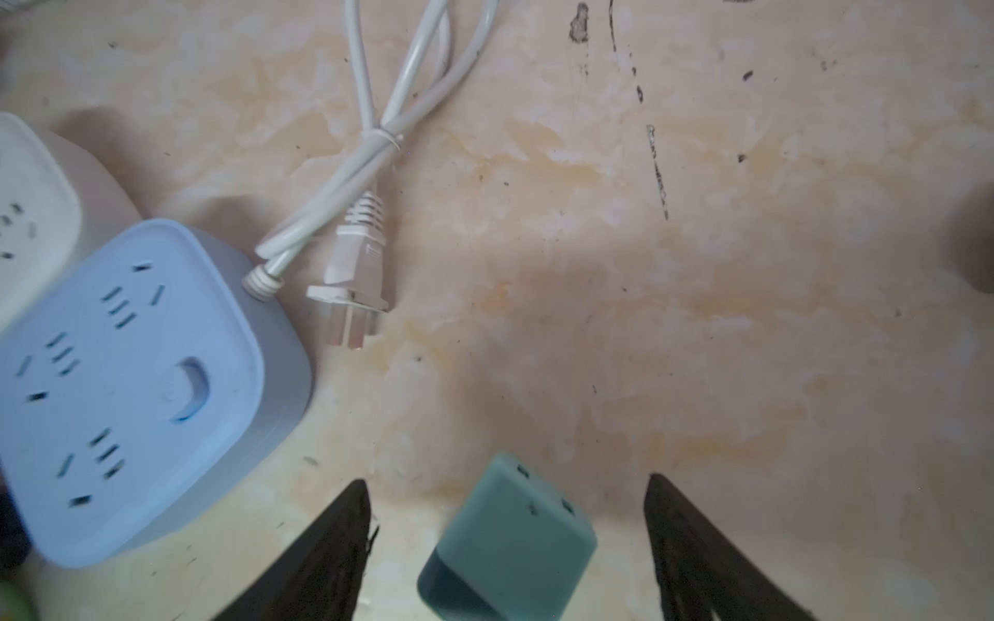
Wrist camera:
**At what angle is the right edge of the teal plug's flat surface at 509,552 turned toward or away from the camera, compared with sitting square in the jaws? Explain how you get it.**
Normal (right, down, forward): [-0.11, -0.20, -0.97]
Line between the fingertips: [1.00, 0.00, -0.01]
Result: toward by 6 deg

